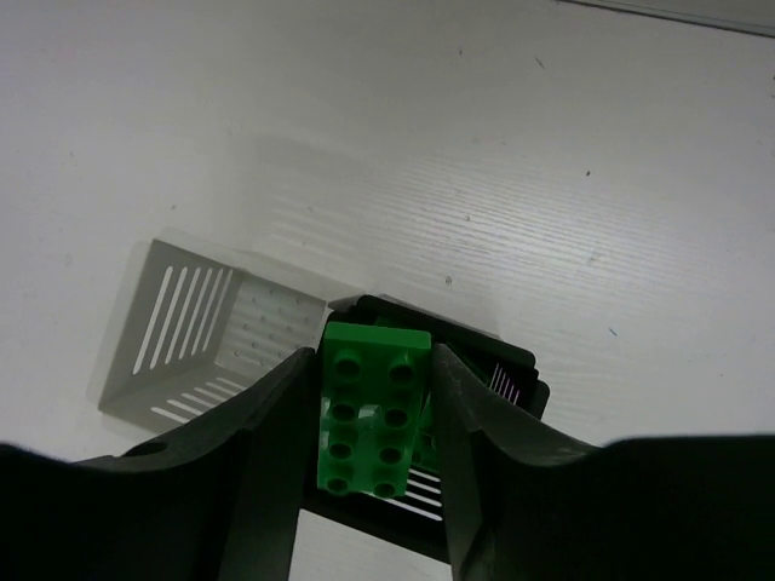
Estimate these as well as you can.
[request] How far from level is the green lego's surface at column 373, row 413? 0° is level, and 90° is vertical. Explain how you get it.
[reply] Normal (right, down, forward): [-0.06, 0.38, -0.92]
Up: [-0.10, 0.02, -0.99]
Result: 21 degrees
